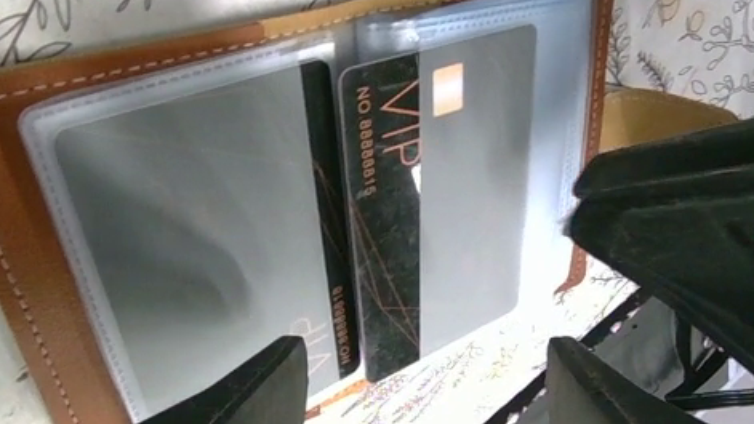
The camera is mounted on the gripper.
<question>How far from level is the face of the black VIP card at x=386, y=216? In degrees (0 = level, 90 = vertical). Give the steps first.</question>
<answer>Normal (right, down, forward): [0.58, 0.39, -0.72]
Up: [0.53, 0.39, -0.75]
Result: 3 deg</answer>
